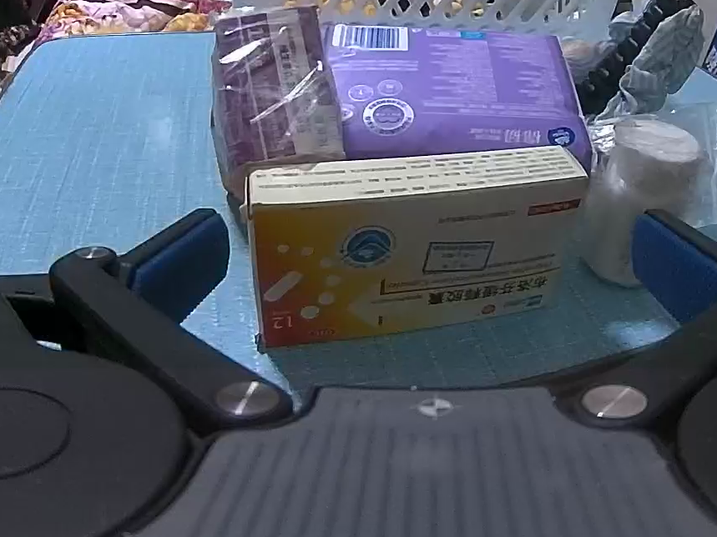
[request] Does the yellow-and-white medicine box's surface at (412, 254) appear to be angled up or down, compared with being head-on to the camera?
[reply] down
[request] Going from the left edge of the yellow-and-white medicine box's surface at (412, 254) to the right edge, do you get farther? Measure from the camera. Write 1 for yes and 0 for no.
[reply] 1
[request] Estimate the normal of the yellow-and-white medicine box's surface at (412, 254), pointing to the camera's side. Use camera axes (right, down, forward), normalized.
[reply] [0.20, 0.67, -0.72]
